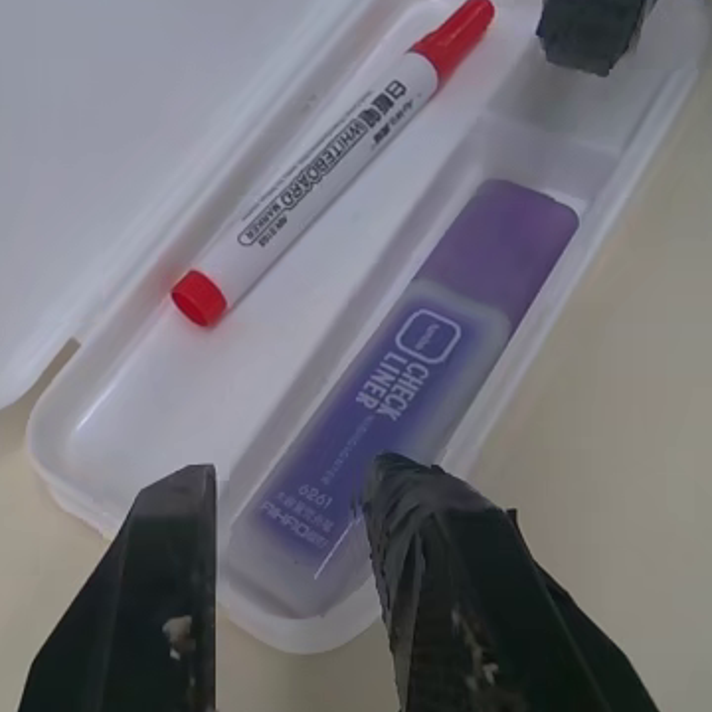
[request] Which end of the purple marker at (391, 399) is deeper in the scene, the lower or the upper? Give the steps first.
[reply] Ends: upper (543, 192); lower (250, 590)
Axis, lower to upper (right, down, forward): (0.56, -0.76, 0.33)
Result: Upper
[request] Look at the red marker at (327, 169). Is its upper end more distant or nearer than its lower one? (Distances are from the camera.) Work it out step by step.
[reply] Ends: upper (490, 2); lower (186, 315)
Axis, lower to upper (right, down, forward): (0.64, -0.71, 0.31)
Result: More distant
